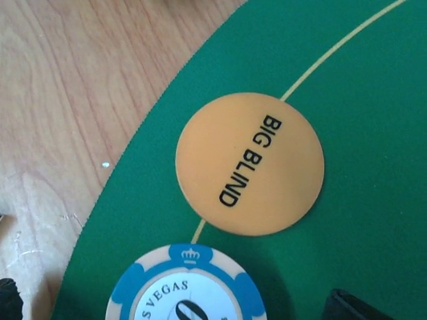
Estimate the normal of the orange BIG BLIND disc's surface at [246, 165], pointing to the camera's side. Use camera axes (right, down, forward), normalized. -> x=0.10, y=-0.28, z=-0.96
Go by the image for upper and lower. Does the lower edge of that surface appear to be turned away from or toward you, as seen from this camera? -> toward
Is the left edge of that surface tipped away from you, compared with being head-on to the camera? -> no
